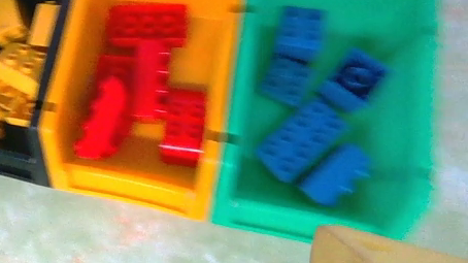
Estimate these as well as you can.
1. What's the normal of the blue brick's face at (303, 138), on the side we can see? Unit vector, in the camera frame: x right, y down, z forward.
[0.00, -0.19, -0.98]
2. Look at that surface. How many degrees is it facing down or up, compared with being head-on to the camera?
10° up.
